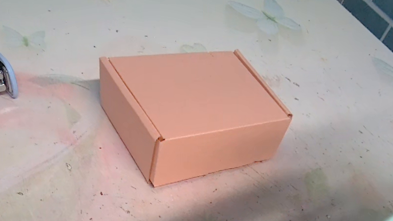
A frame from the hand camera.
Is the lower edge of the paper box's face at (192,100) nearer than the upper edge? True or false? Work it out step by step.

Normal (right, down, forward): x=0.27, y=-0.82, z=-0.51
Result: true

